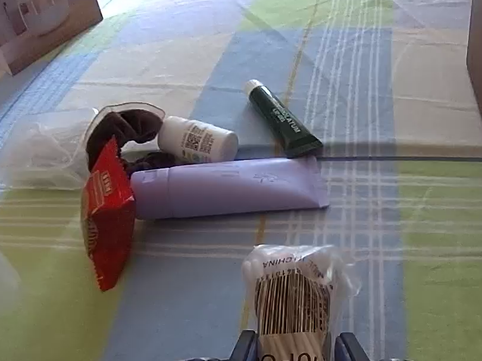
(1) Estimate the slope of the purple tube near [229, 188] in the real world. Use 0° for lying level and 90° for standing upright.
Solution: 11 deg
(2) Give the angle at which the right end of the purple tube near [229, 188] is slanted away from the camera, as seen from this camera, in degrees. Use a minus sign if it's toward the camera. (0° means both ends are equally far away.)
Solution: 3
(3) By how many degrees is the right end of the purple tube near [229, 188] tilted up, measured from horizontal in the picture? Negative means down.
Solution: 4
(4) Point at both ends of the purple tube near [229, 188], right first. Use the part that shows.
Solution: [327, 181] and [131, 197]
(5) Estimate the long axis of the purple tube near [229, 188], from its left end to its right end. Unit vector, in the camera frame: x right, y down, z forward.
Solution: [1.00, -0.07, 0.07]
